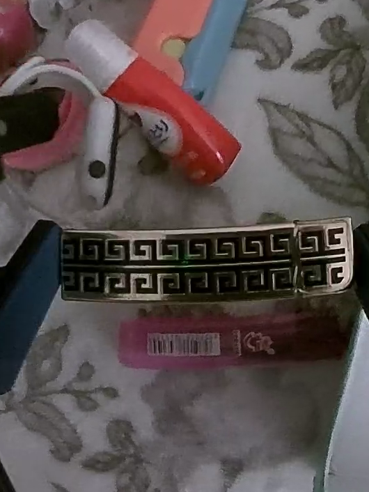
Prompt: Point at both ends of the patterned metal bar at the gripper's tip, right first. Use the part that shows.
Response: (353, 254) and (61, 266)

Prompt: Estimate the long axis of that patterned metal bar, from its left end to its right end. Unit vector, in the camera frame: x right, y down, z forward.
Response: (0.99, -0.03, -0.10)

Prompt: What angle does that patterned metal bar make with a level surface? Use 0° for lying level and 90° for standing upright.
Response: 8°

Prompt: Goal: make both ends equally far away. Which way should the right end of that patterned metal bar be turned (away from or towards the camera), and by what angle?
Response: turn it 3° away from the camera

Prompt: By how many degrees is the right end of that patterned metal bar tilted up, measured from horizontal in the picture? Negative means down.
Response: 2

